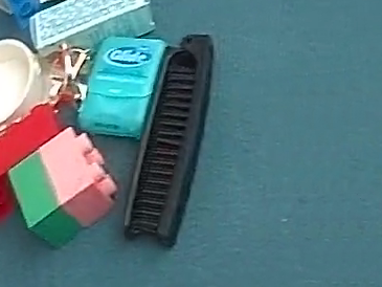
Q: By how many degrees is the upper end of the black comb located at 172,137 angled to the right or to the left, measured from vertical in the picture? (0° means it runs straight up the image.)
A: 12 degrees to the right
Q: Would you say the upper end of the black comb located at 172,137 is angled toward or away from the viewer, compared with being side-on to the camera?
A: away from the viewer
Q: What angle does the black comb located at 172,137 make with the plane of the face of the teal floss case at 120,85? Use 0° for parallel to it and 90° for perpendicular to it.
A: 3 degrees
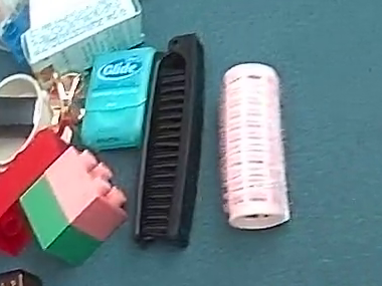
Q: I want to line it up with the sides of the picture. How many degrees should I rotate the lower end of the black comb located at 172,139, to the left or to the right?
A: turn it 5 degrees to the right
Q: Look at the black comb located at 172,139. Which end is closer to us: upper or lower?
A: the lower end
